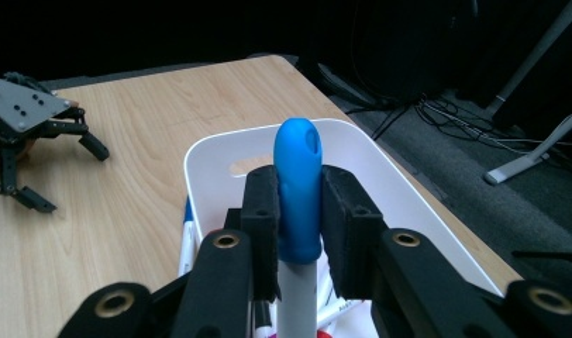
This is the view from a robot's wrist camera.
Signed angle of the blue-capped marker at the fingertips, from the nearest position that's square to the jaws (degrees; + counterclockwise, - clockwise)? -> 3
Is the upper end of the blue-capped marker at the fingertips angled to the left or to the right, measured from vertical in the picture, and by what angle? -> 3° left
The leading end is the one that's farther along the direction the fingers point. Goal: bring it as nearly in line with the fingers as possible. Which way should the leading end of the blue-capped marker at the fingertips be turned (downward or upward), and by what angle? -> Turn it 74° down
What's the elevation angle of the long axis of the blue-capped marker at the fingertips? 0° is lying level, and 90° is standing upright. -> 43°
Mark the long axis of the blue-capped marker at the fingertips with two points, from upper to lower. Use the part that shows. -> (296, 118) and (302, 262)
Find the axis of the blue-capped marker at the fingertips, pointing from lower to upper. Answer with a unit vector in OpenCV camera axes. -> x=-0.05, y=-1.00, z=-0.04
